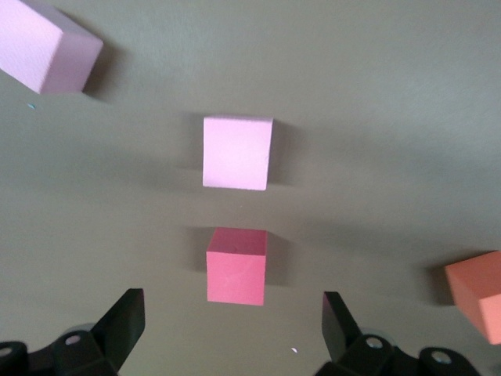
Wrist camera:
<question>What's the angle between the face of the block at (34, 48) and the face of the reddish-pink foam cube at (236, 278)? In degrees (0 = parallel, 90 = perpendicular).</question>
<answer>3°</answer>
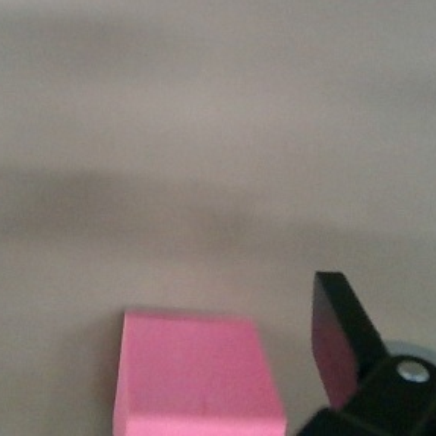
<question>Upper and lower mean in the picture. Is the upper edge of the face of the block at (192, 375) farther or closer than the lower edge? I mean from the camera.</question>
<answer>farther</answer>
